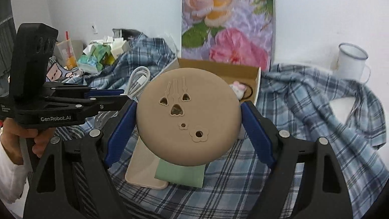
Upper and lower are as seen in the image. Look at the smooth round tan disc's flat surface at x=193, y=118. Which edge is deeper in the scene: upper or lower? Upper.
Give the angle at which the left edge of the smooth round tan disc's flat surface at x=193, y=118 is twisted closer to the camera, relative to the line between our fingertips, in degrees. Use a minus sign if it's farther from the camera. 2
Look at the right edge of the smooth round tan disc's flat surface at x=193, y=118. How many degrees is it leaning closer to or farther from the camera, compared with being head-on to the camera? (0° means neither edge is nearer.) Farther by 4°.
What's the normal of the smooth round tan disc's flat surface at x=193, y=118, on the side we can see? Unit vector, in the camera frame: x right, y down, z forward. x=0.07, y=-0.38, z=-0.92
